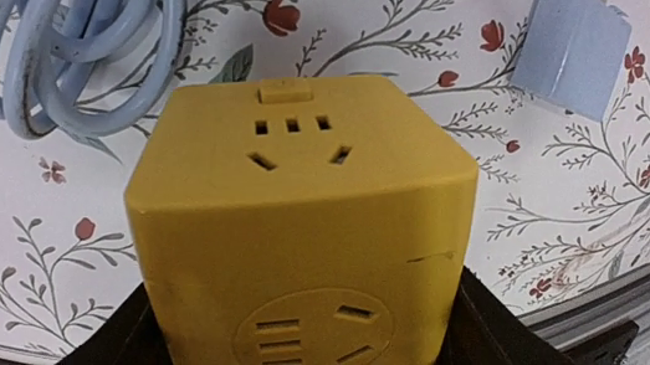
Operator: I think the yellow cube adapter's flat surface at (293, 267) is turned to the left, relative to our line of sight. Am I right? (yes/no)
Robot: No
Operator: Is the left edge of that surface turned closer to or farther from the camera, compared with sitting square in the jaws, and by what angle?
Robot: 8° closer to the camera
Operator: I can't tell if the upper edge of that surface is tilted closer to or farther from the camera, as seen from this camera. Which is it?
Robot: Closer to the camera
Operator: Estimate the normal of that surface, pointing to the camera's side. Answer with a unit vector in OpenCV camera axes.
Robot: (0.19, 0.46, -0.87)
